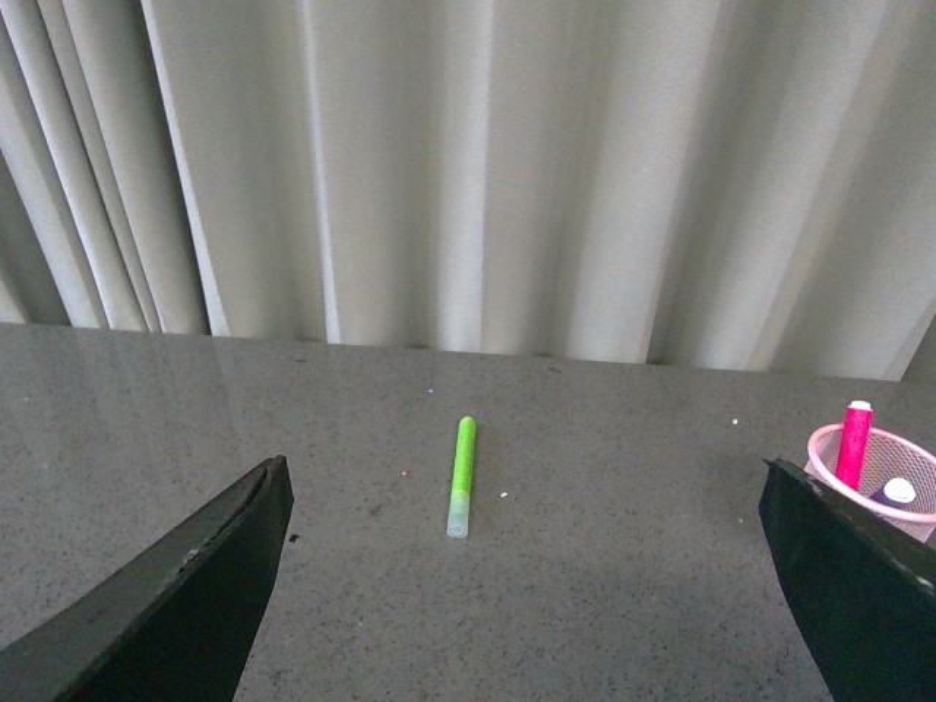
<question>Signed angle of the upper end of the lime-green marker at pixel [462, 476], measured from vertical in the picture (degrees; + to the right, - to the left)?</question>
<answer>5</answer>
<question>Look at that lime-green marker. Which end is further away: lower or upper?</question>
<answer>upper</answer>
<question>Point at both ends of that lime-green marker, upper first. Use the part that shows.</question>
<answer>[468, 417] and [457, 537]</answer>
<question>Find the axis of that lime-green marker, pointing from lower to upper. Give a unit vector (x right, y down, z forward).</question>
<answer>[0.06, -0.55, 0.83]</answer>
